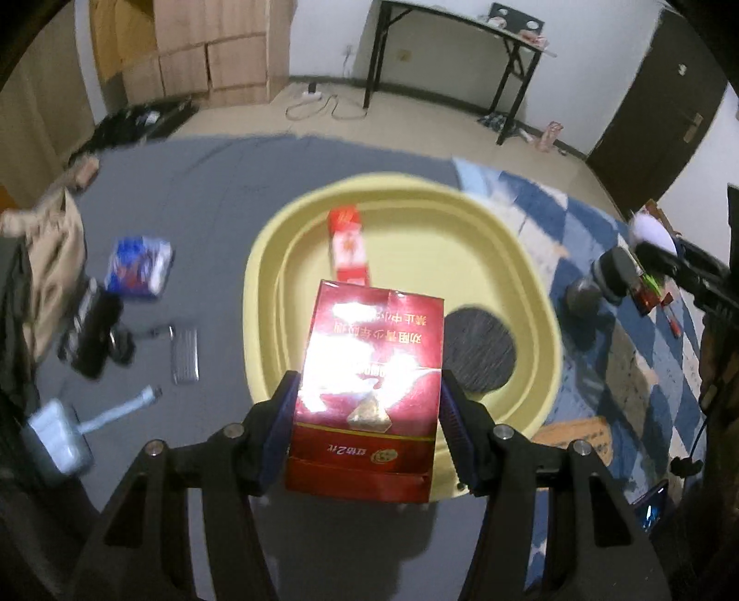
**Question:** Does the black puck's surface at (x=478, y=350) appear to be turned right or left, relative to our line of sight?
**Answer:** Right.

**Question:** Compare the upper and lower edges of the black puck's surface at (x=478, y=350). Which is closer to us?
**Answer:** Lower.

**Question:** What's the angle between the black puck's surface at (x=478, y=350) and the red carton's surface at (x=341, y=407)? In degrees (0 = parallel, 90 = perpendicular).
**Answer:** 2°.

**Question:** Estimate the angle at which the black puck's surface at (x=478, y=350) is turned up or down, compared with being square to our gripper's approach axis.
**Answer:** 39° up.

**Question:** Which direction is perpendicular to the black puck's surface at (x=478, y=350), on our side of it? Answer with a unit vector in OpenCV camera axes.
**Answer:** x=0.12, y=-0.42, z=-0.90

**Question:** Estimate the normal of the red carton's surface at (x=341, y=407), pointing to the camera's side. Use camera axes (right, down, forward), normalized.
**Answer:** x=0.08, y=-0.41, z=-0.91

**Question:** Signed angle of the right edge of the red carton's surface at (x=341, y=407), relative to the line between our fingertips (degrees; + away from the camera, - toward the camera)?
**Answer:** 3

